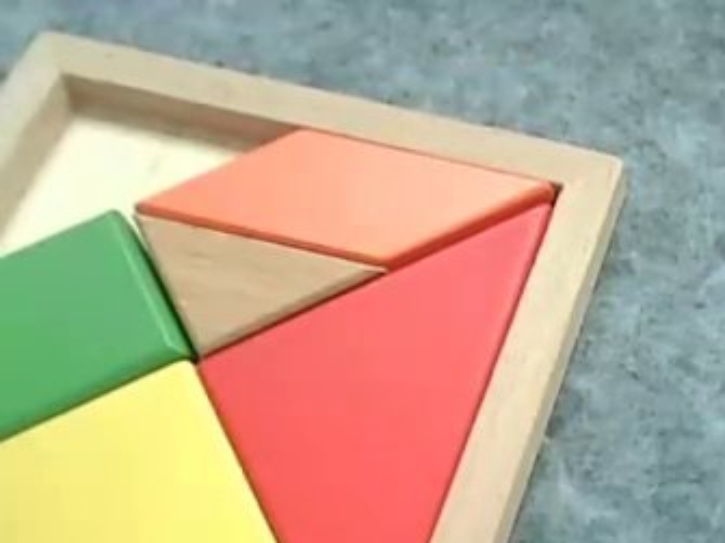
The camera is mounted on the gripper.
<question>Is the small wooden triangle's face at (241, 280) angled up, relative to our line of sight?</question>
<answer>Yes.</answer>
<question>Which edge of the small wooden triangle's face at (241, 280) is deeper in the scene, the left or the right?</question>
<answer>Left.</answer>
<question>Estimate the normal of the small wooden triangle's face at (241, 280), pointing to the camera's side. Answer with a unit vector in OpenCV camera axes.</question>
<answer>[-0.25, -0.57, -0.78]</answer>
